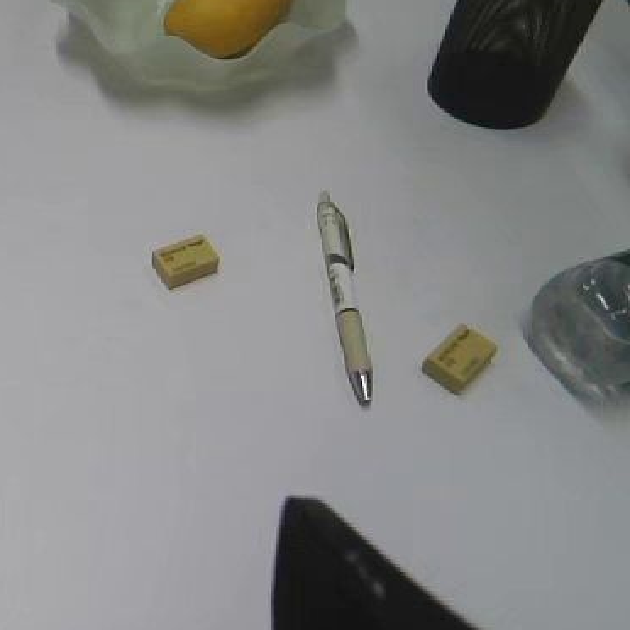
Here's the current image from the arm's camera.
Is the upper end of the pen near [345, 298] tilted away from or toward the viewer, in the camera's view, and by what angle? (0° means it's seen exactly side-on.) 41° away.
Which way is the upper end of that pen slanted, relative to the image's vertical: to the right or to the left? Left.
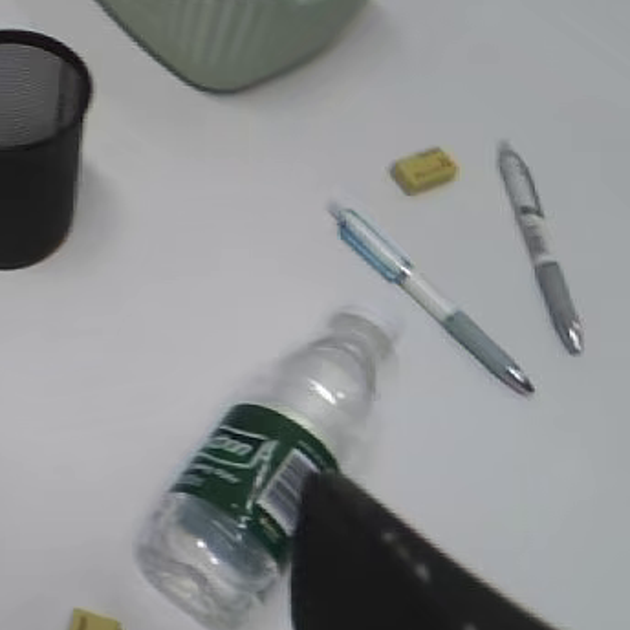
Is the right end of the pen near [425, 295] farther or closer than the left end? Closer.
